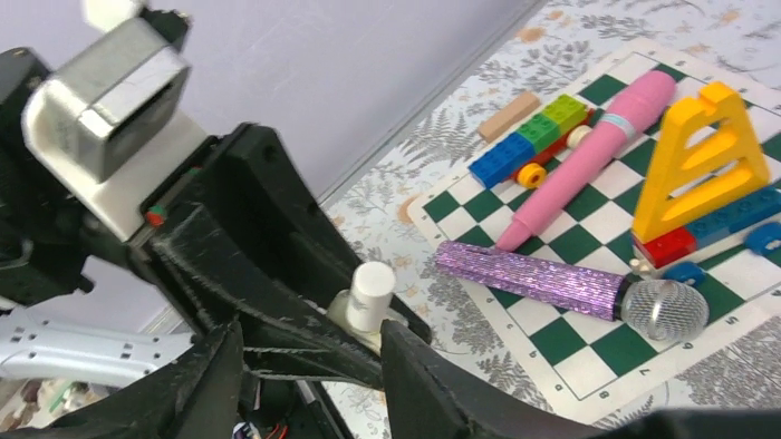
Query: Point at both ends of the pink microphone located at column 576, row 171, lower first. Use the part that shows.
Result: column 500, row 250 and column 669, row 76
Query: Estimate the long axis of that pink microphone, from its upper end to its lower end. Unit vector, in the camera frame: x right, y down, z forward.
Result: [-0.67, 0.73, -0.08]
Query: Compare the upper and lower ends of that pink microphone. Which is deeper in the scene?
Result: the upper end
